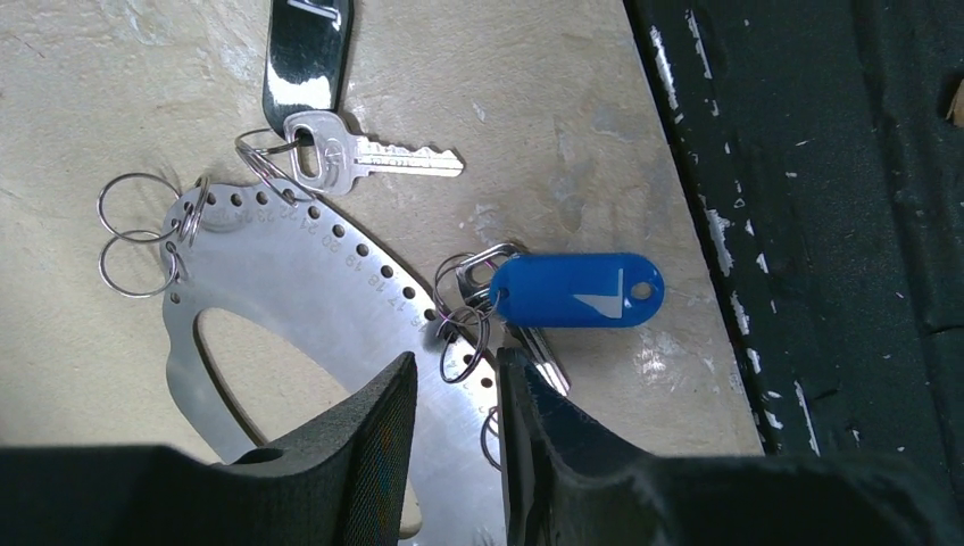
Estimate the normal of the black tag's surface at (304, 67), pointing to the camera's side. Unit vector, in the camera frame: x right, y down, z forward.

[-0.21, 0.39, -0.89]

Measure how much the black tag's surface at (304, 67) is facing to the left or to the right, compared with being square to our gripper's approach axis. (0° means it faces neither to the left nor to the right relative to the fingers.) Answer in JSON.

{"direction": "left", "degrees": 13}

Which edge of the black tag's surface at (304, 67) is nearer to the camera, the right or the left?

right

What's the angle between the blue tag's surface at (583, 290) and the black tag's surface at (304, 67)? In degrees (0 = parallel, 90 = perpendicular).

8°

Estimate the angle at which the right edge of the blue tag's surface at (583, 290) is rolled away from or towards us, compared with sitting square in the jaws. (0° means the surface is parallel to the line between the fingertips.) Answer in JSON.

{"direction": "towards", "degrees": 8}

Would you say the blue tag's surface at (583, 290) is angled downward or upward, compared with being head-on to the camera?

down

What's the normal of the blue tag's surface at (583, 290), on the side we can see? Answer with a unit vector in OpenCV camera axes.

[-0.15, 0.28, -0.95]

